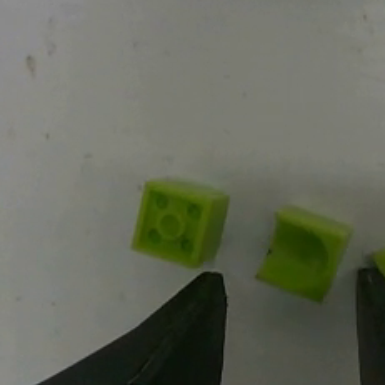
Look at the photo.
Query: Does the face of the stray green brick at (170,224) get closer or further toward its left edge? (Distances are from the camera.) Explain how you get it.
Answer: Normal (right, down, forward): (-0.41, 0.04, -0.91)
Result: Further.
